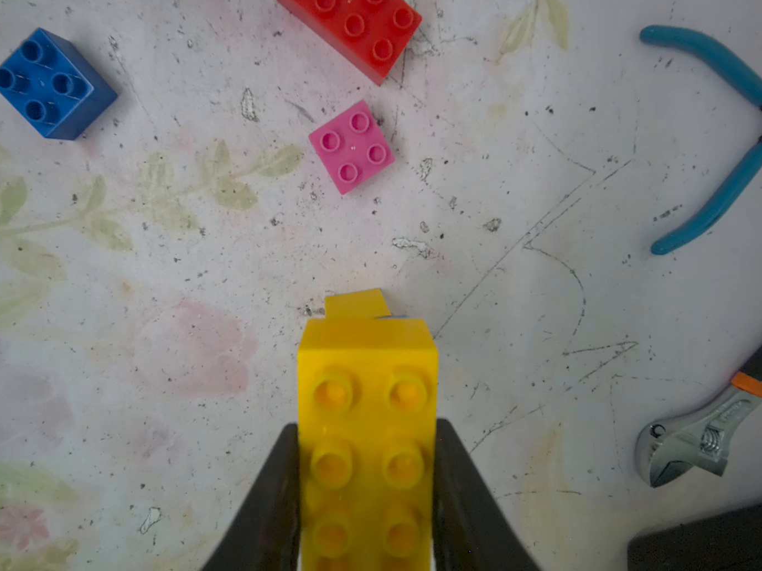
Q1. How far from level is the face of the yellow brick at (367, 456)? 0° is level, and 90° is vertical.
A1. 9 deg.

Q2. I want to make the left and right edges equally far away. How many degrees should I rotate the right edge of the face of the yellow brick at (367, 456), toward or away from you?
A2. Turn it toward me by 4 deg.

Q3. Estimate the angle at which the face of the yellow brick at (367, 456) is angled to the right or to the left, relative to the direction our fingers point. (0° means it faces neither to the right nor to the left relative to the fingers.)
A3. Right by 3 deg.

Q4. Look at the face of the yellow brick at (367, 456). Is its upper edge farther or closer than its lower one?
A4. Closer.

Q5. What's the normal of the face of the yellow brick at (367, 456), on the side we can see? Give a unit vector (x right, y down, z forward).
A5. [0.10, 0.16, -0.98]

